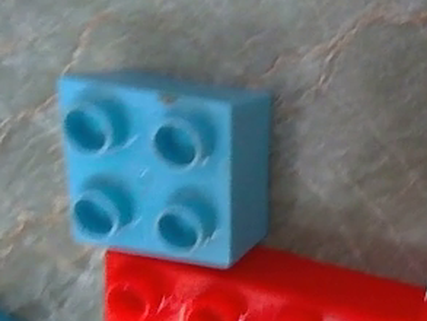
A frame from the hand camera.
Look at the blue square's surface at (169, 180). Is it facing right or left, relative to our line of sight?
Left
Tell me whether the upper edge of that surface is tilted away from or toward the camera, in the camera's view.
Toward
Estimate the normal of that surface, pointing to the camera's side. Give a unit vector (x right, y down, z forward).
x=-0.45, y=0.18, z=-0.87
